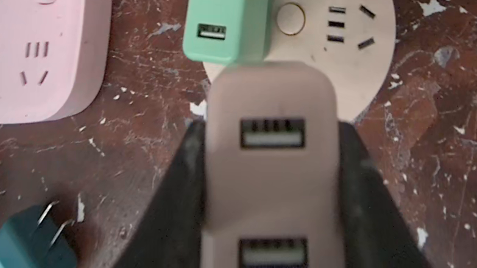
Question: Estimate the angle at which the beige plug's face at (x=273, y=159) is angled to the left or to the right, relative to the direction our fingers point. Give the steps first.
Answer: Normal (right, down, forward): [-0.06, 0.20, -0.98]
Fingers: [0.04, -0.81, 0.59]
Result: 0 degrees.

